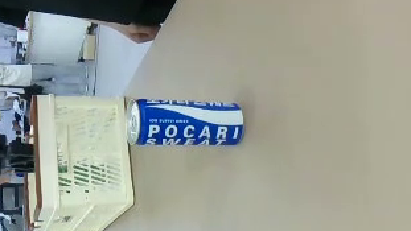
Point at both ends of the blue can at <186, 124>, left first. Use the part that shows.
<128, 124> and <243, 125>
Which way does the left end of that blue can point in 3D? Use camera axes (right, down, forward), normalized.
(-0.86, -0.02, -0.50)
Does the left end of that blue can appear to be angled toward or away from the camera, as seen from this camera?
Toward.
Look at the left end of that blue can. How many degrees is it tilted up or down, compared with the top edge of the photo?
Up by 1 deg.
